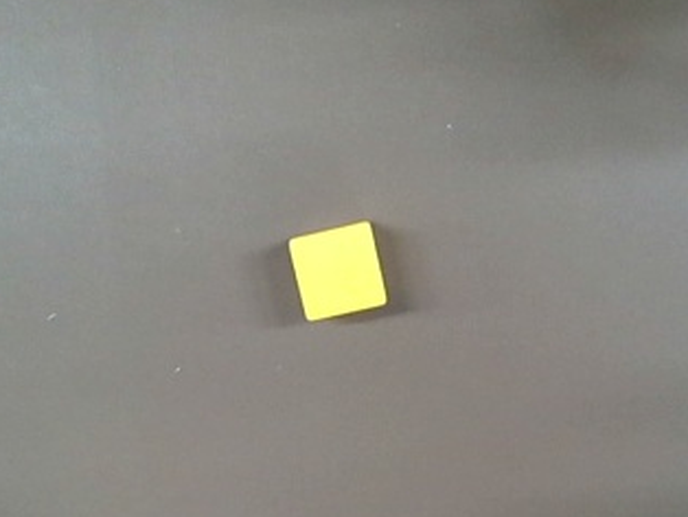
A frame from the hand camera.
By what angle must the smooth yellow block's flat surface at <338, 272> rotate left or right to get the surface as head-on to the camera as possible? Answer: Turn it right by 3°
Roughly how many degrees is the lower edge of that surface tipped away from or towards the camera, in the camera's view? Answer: Away by 2°
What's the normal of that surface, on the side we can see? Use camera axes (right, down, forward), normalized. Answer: x=-0.05, y=0.01, z=-1.00
